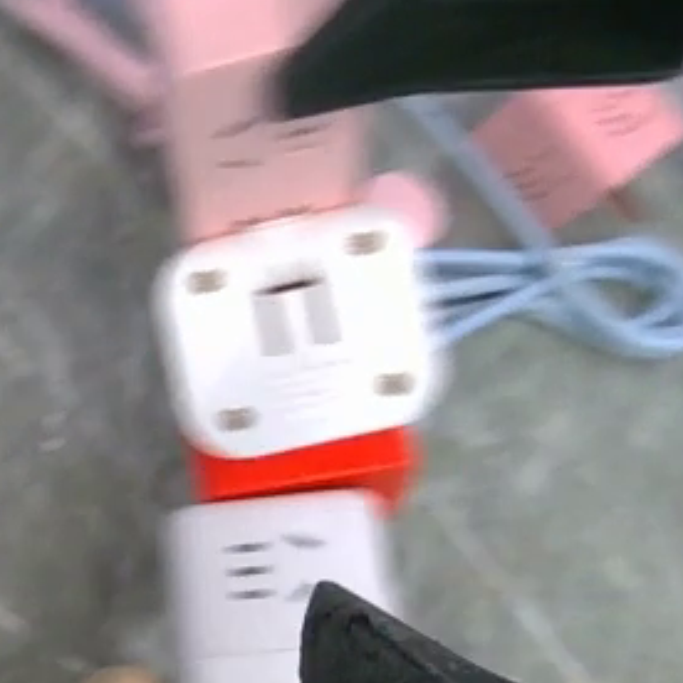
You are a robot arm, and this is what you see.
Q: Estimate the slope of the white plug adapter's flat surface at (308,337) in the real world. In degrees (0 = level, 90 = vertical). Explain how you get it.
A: Normal (right, down, forward): (0.11, -0.05, -0.99)
Up: (0.47, -0.38, -0.80)
Result: 31°
